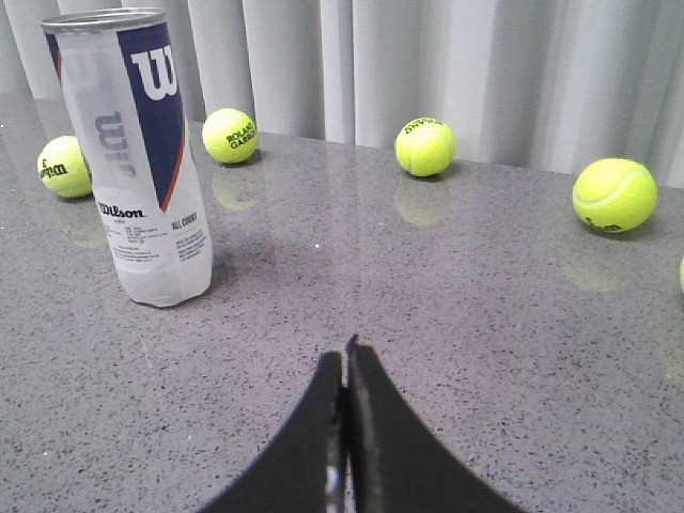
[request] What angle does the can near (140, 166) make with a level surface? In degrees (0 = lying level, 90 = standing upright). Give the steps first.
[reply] Ends: upper (100, 10); lower (175, 304)
Axis, lower to upper (right, down, forward): x=0.00, y=-0.79, z=-0.62
Up: x=-0.03, y=-0.85, z=-0.52
Result: 83 deg
